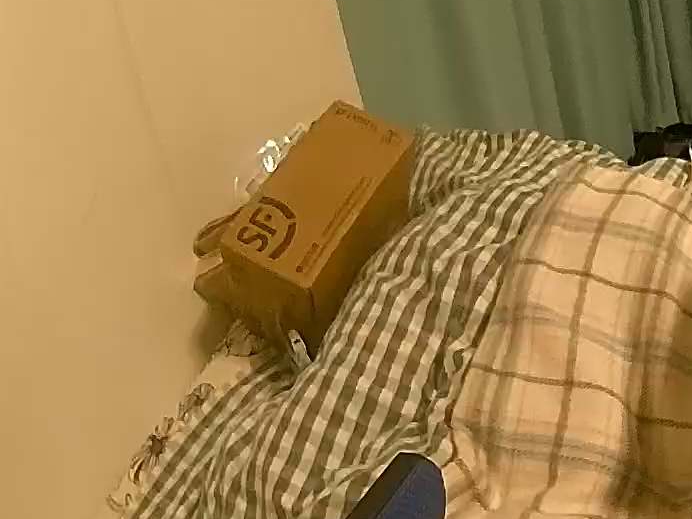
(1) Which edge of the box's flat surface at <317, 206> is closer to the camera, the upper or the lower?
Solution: The lower edge.
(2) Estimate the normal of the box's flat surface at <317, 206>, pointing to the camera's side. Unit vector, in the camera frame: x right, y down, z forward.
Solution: [0.02, -0.55, -0.84]
